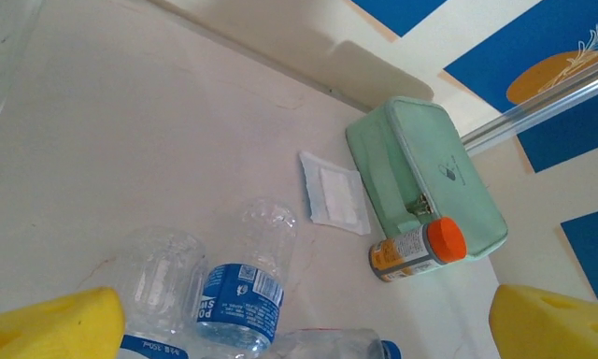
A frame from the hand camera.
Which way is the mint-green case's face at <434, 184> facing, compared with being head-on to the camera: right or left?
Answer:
Right.
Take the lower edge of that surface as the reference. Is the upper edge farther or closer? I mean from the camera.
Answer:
Farther.
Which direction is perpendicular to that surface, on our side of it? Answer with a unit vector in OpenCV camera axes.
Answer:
(0.63, -0.41, -0.66)
